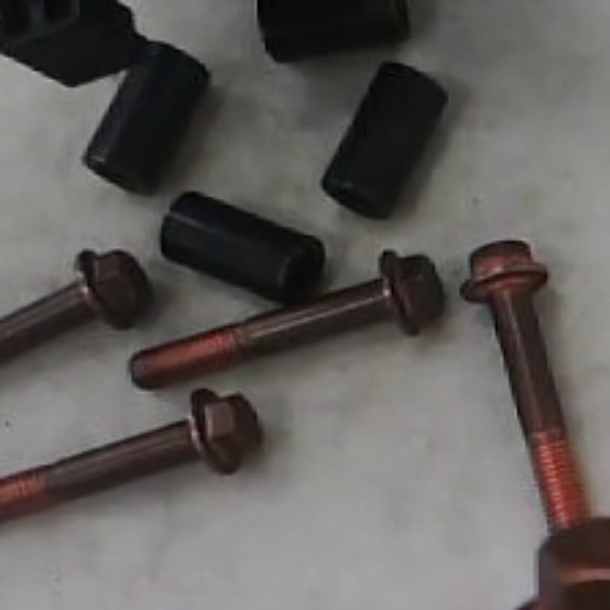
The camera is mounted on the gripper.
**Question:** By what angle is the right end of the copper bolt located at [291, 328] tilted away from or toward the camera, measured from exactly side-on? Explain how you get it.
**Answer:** Ends: right [441, 283]; left [131, 376]
Axis, left to right (right, down, forward): [0.89, -0.28, -0.35]
Result: 21 degrees toward

